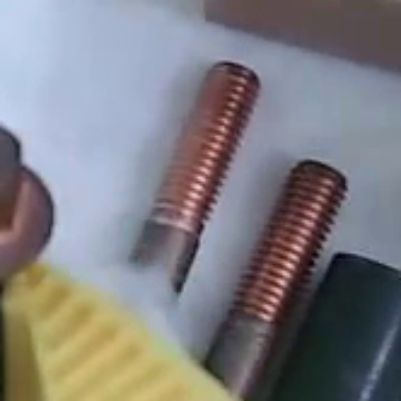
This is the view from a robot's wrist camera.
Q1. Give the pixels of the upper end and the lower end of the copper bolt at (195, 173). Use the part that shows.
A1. (236, 64) and (155, 282)

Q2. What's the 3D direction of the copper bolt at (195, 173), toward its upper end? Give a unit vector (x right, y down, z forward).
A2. x=0.34, y=-0.92, z=0.18

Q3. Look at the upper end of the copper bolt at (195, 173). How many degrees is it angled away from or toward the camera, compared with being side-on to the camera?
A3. 12° away

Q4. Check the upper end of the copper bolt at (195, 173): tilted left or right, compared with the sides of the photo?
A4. right

